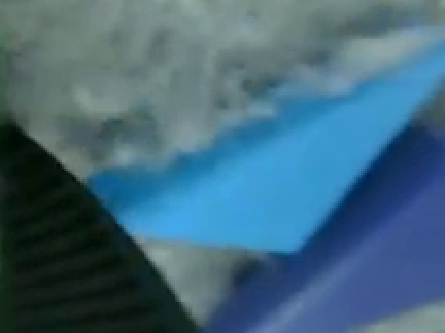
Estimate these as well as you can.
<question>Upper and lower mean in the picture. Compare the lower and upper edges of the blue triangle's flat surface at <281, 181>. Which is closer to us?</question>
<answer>upper</answer>
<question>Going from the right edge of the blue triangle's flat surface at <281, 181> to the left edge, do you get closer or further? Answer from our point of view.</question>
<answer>closer</answer>
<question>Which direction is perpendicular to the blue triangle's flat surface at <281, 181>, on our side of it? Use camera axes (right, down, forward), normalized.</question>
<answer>(0.41, 0.69, -0.60)</answer>
